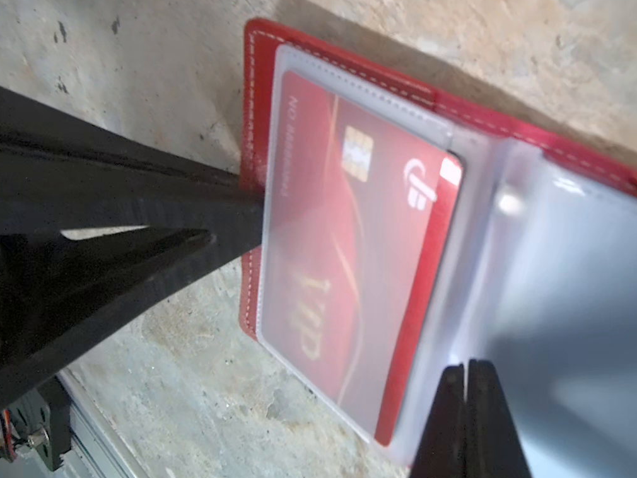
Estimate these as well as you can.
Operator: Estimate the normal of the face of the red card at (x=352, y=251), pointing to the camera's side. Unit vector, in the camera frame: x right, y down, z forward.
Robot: (-0.72, 0.33, -0.61)
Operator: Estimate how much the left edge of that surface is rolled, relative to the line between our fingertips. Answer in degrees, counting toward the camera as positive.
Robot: -29
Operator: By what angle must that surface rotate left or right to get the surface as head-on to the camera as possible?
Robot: turn it 46 deg right
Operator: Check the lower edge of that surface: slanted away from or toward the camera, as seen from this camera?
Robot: away
